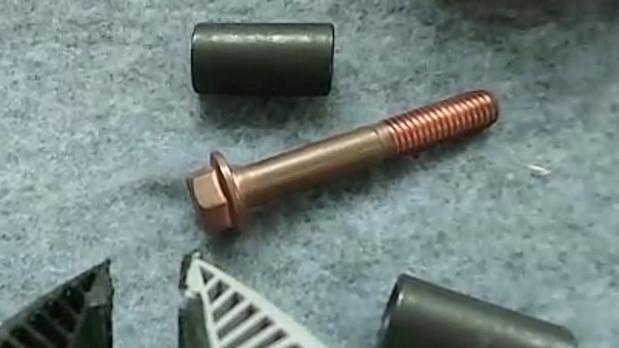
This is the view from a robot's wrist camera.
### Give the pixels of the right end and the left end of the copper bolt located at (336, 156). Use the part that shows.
(497, 102) and (194, 204)

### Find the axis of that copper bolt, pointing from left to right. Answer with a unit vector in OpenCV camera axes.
(0.91, -0.32, 0.28)

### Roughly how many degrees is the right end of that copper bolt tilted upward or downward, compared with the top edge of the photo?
19 deg up

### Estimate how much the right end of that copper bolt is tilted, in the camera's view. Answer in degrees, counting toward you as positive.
-20

